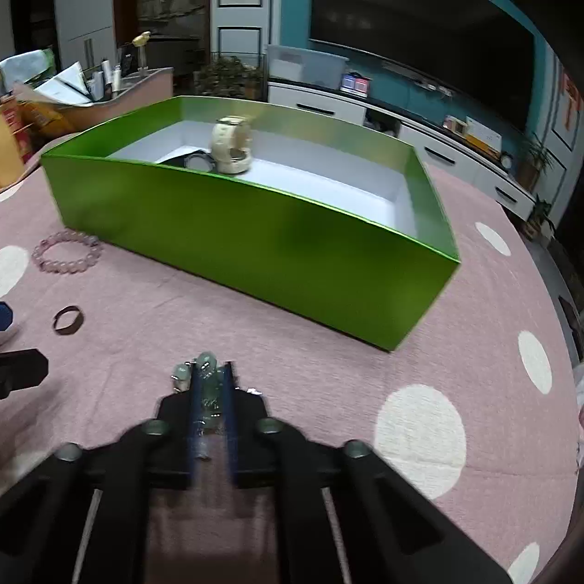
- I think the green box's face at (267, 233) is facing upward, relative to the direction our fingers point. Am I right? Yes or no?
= no
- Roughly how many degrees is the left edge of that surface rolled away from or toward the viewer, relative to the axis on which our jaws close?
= away by 28 deg
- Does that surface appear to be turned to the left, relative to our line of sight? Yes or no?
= yes
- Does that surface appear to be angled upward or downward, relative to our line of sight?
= down
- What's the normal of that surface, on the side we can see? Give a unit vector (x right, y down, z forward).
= (-0.29, 0.67, -0.68)
